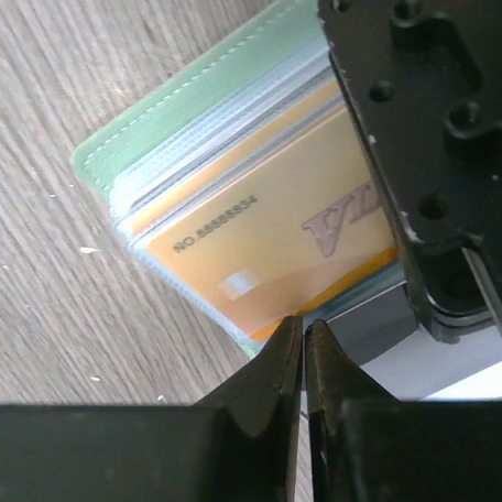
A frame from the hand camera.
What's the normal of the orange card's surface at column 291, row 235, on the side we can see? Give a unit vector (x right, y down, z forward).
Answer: x=0.04, y=0.48, z=-0.88
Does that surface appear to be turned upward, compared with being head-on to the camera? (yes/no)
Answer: no
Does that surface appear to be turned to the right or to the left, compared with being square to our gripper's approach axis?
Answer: to the right
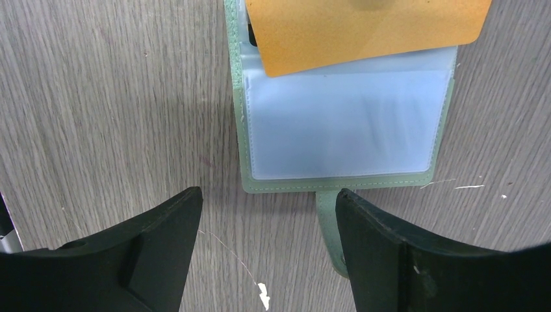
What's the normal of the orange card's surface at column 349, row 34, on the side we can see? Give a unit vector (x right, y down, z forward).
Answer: x=0.04, y=0.60, z=-0.80
